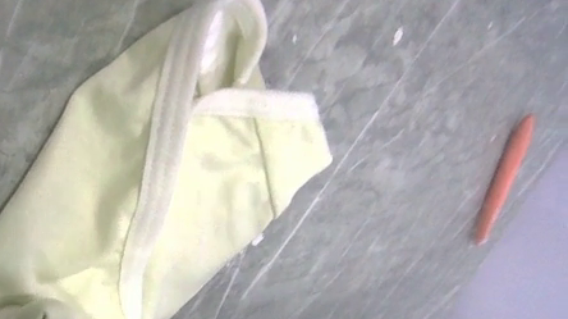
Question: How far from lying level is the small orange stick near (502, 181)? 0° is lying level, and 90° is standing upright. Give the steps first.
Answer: Ends: upper (531, 114); lower (476, 244)
Axis, lower to upper (right, down, forward): (-0.04, -0.72, -0.69)
Up: (0.82, 0.37, -0.43)
Result: 0 degrees

